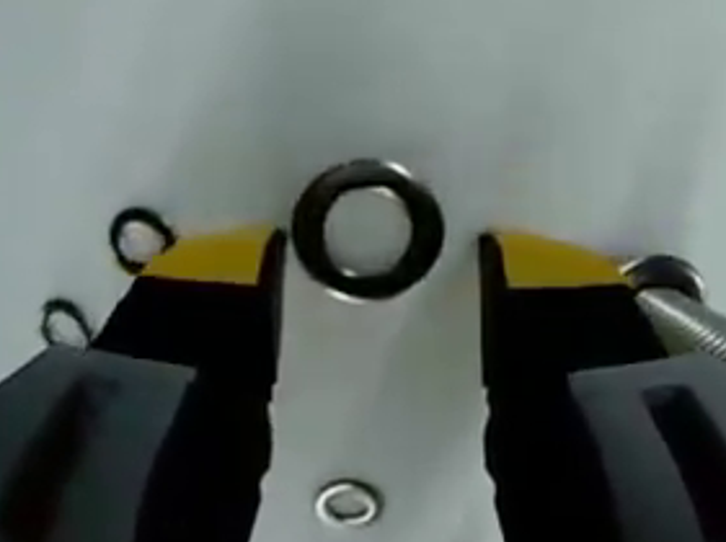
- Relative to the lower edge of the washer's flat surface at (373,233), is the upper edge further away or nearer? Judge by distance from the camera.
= nearer
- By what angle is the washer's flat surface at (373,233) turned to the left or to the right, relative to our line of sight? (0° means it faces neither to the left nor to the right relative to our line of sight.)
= 0 degrees
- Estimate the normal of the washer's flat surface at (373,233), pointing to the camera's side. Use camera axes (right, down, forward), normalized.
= (-0.02, 0.26, -0.97)
